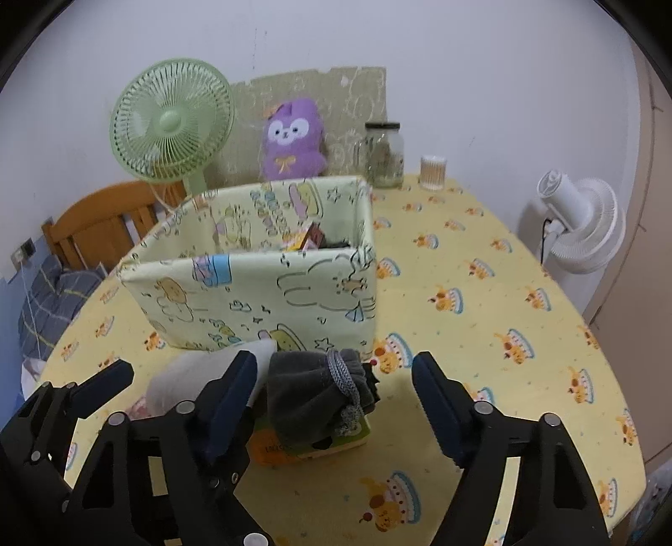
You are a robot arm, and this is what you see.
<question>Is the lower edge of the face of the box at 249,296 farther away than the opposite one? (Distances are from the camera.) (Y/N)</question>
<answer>Y</answer>
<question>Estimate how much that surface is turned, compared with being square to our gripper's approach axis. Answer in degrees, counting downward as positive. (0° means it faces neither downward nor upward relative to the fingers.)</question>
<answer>25</answer>
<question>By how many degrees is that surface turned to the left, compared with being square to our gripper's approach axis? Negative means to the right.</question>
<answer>2</answer>
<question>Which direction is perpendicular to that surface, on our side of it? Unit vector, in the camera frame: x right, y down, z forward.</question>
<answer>[-0.03, 0.60, -0.80]</answer>
